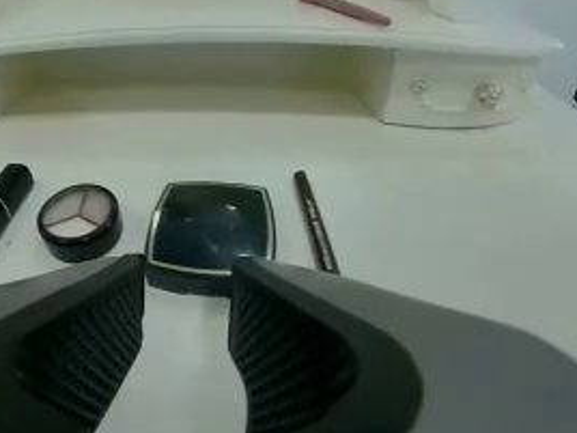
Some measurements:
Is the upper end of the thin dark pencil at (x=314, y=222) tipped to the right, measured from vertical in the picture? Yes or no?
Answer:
No.
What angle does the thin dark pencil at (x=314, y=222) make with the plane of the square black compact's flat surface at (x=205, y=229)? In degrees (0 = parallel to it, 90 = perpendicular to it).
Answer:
1°.
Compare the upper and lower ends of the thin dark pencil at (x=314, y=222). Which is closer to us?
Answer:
The lower end.
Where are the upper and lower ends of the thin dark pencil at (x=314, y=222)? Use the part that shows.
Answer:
(x=298, y=171) and (x=330, y=275)
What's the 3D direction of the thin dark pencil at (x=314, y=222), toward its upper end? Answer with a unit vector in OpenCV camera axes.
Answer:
x=-0.19, y=-0.76, z=0.62
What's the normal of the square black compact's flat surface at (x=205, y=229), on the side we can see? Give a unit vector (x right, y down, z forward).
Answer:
x=0.14, y=-0.66, z=-0.74
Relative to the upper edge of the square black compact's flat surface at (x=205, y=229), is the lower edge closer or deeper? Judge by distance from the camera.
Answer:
Closer.
